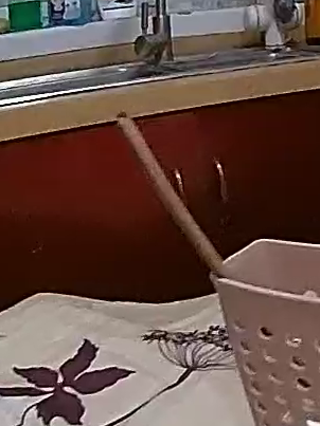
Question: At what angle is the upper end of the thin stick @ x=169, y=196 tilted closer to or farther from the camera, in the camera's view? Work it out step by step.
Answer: Ends: upper x=120, y=114; lower x=223, y=276
Axis, lower to upper (right, down, forward): [-0.56, -0.81, -0.19]
Result: closer to the camera by 10 degrees

